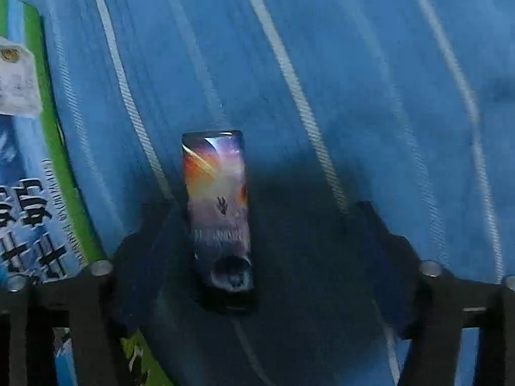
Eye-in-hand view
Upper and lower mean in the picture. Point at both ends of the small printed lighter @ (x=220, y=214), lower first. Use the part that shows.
(x=229, y=297) and (x=213, y=130)
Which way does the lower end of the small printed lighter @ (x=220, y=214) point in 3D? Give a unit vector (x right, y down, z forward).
x=0.06, y=0.97, z=0.23
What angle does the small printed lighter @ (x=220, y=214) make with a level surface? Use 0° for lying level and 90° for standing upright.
0°
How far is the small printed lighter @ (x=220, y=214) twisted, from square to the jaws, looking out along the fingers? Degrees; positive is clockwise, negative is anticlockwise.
-3
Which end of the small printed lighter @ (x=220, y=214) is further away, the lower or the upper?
lower
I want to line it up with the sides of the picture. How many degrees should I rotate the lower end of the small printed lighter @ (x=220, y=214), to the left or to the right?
turn it 5° left
